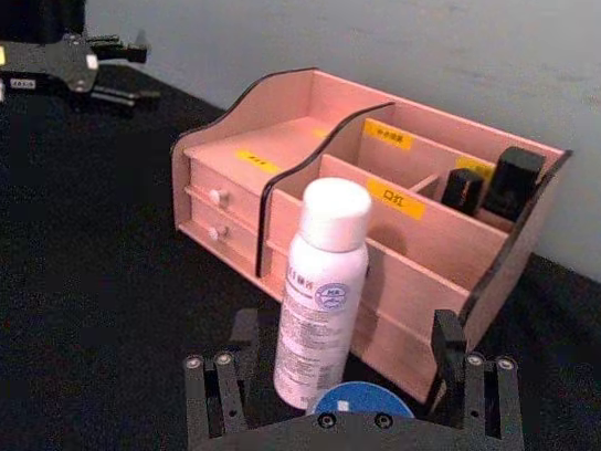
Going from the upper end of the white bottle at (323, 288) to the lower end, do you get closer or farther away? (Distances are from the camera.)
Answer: farther away
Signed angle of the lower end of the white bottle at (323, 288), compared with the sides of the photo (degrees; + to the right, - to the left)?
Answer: -10
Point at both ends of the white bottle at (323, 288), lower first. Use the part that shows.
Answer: (302, 409) and (343, 179)
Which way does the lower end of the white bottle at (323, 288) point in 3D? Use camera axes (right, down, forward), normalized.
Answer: [-0.12, 0.86, 0.50]
